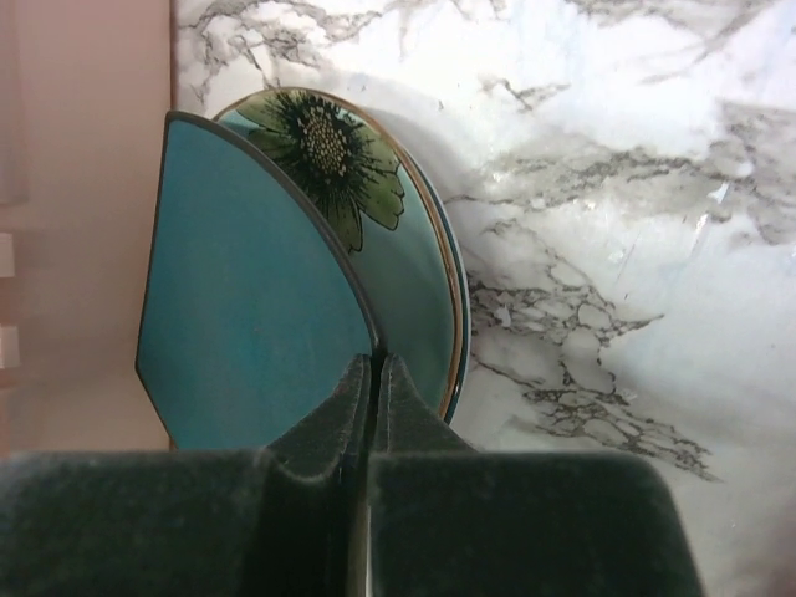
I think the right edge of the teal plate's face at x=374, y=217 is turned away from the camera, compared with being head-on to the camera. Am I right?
no
